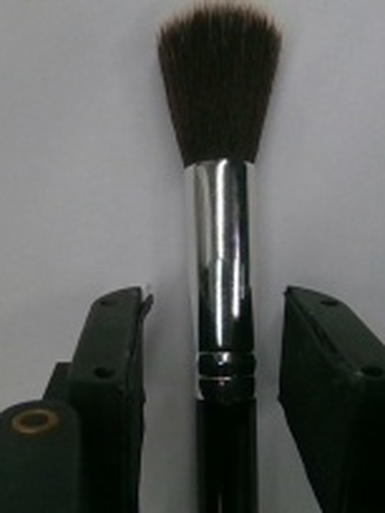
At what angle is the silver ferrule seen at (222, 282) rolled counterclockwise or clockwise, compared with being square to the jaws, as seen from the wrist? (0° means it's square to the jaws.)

CCW by 2°

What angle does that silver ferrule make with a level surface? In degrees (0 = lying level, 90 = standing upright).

1°

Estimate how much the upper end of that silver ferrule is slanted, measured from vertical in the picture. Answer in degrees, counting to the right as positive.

-3

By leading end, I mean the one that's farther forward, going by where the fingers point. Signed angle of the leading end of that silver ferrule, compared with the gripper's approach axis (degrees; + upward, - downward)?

70

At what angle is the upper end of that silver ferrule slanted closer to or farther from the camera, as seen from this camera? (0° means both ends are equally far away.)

farther by 5°

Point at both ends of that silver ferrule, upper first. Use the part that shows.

(216, 161) and (227, 401)

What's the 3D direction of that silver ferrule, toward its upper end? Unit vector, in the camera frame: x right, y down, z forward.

x=-0.05, y=-0.99, z=0.13

